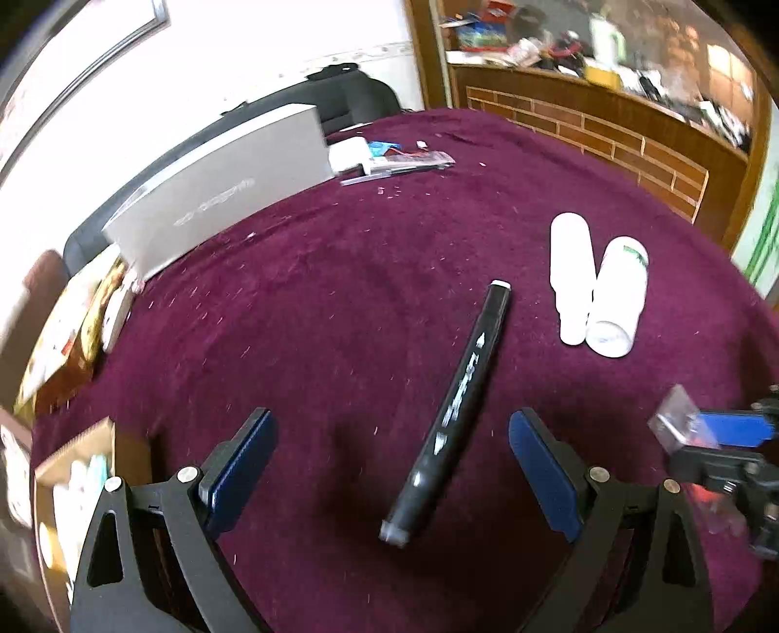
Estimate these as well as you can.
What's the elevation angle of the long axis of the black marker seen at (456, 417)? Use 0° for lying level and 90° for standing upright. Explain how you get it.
Ends: upper (506, 282); lower (392, 546)
Axis, lower to upper (right, down, forward): [0.45, -0.77, 0.45]
Up: [-0.18, -0.62, -0.77]
Result: 3 degrees
